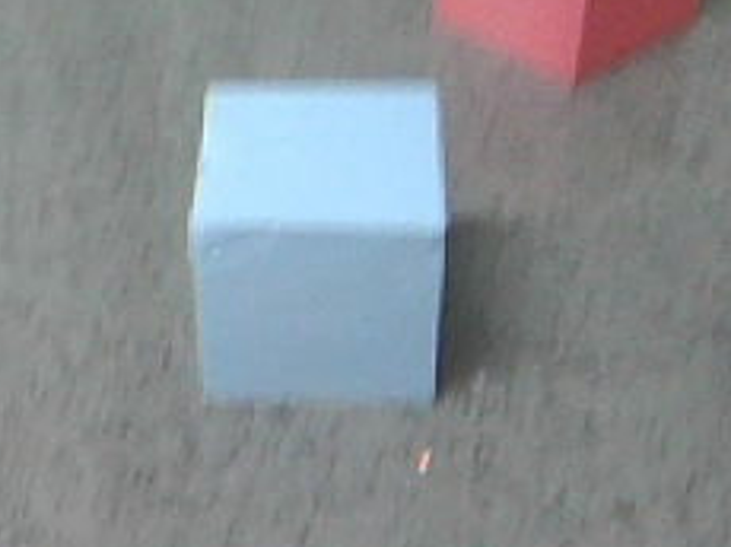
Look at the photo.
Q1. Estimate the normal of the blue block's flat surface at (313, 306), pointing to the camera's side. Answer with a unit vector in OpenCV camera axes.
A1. (0.00, 0.65, -0.76)

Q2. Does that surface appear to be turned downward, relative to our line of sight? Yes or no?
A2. yes

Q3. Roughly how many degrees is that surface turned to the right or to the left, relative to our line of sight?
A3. 2 degrees left

